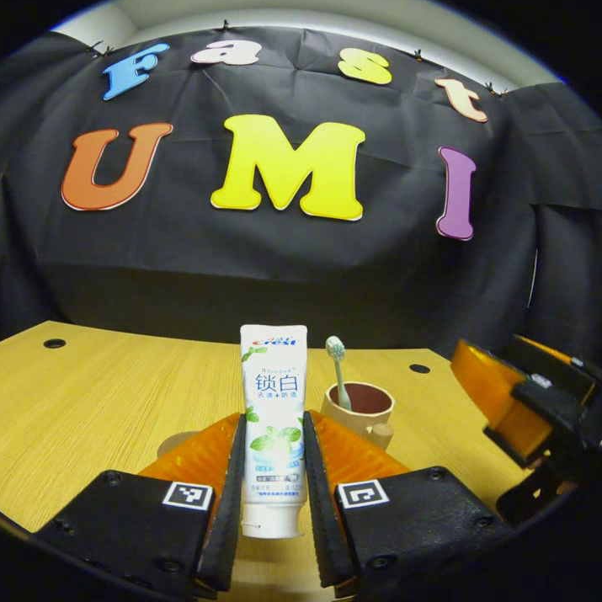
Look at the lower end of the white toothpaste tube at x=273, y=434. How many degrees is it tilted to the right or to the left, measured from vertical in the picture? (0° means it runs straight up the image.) 1 degree left.
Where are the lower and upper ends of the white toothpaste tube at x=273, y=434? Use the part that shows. x=271, y=539 and x=275, y=324
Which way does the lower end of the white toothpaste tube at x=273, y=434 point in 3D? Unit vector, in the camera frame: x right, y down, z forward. x=0.03, y=0.87, z=-0.49
